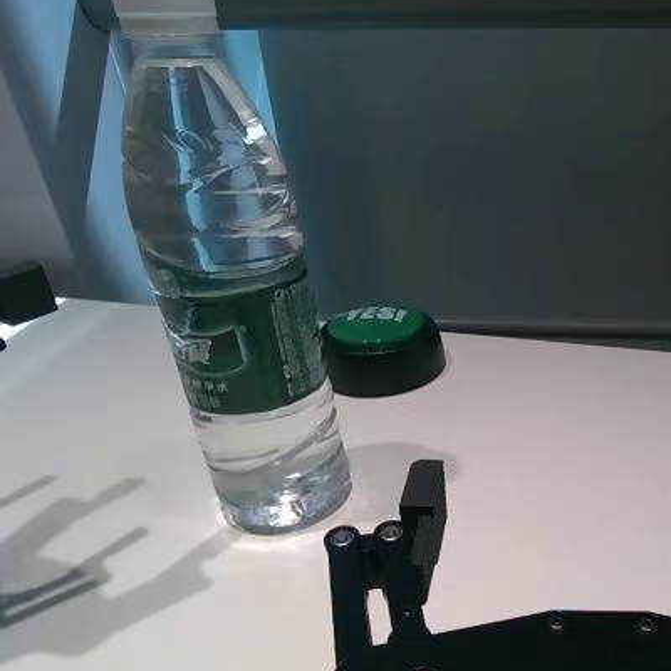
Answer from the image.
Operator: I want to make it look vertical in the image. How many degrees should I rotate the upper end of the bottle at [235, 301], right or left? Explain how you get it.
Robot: Ends: upper [173, 35]; lower [290, 530]
Result: turn it right by 13 degrees
